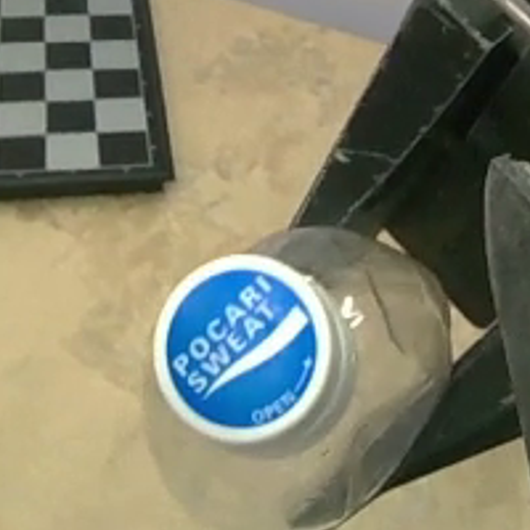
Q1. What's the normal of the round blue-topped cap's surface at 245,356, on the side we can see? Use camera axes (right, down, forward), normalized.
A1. (-0.22, -0.17, -0.96)

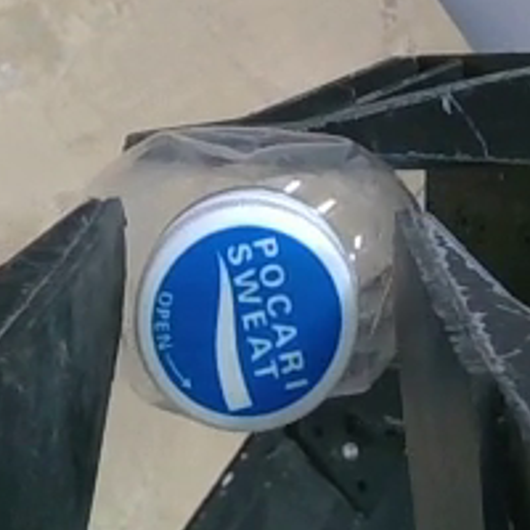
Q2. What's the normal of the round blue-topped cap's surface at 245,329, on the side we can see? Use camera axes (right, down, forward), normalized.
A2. (0.01, 0.12, -0.99)

